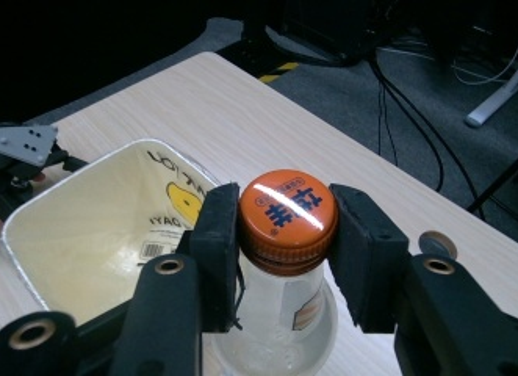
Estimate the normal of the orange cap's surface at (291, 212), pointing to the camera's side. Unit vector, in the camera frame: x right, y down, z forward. [0.03, -0.65, -0.76]
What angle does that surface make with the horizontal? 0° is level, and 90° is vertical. 4°
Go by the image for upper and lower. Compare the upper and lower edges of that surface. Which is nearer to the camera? lower
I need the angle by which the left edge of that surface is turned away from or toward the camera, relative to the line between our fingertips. 1° toward
